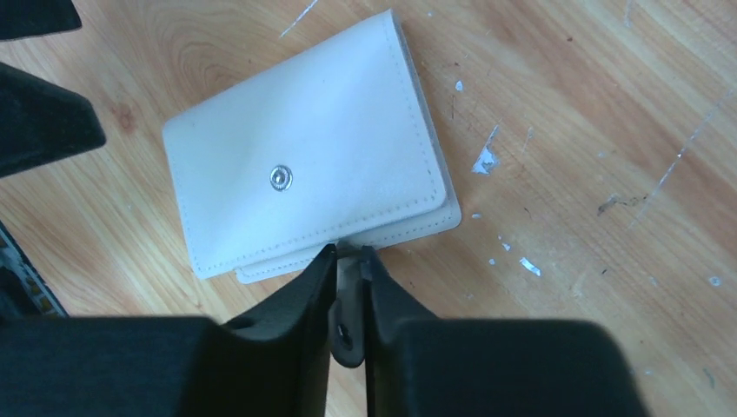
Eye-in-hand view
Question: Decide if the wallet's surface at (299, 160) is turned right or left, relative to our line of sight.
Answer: Left

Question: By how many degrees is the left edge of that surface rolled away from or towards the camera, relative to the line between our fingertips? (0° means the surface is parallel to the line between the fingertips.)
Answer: Away by 19°

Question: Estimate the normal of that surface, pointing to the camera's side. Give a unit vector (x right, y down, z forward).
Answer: x=-0.32, y=0.01, z=-0.95

